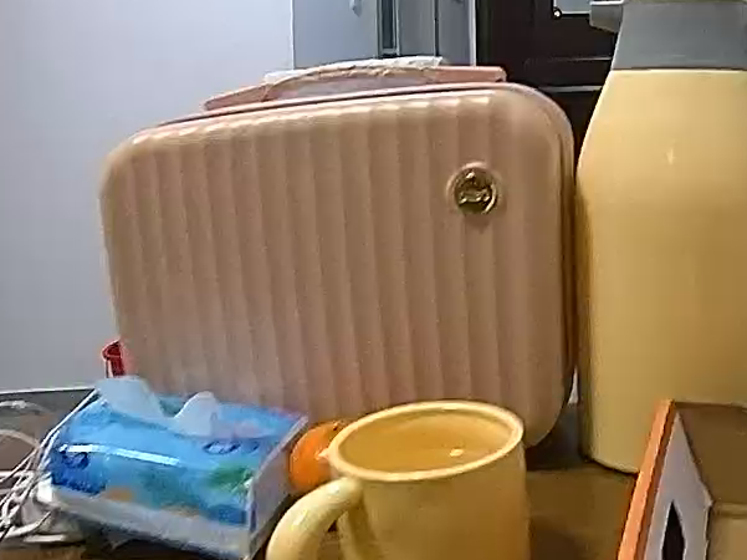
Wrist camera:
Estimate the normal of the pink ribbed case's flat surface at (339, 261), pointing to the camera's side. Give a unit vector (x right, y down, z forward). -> [-0.27, 0.21, -0.94]
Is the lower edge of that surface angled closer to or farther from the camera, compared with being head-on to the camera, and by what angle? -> farther by 11 degrees
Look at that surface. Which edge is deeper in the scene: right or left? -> left
